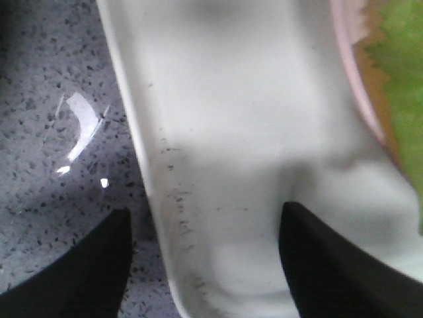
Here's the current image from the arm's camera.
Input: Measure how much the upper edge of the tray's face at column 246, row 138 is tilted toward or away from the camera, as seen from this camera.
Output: toward by 5°
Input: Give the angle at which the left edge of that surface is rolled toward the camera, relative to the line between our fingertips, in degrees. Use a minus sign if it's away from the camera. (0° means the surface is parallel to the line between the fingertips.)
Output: -4
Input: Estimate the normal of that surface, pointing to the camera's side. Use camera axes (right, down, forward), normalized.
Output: x=-0.02, y=0.16, z=-0.99
